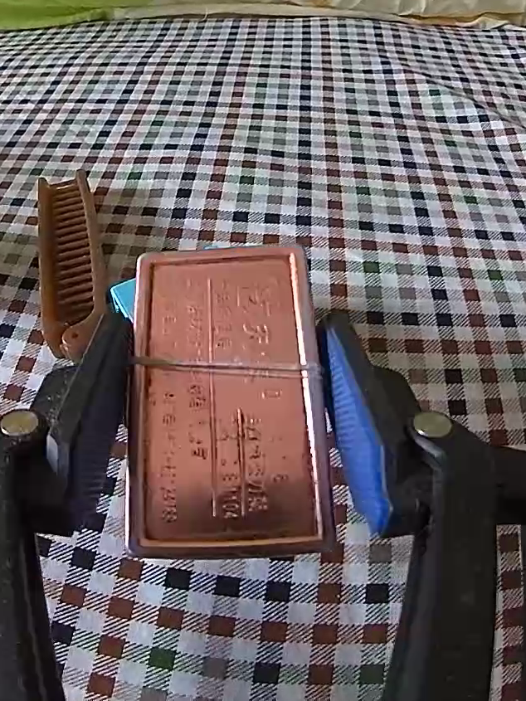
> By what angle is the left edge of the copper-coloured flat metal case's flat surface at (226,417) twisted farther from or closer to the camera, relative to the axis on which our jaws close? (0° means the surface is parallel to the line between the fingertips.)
4 deg farther
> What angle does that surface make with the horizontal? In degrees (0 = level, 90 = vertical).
10 deg
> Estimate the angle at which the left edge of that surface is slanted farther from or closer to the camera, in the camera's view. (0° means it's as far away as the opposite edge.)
4 deg farther
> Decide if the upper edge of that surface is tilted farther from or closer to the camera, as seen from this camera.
Farther
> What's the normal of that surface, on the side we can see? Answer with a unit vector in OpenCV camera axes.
(0.00, -0.38, -0.93)
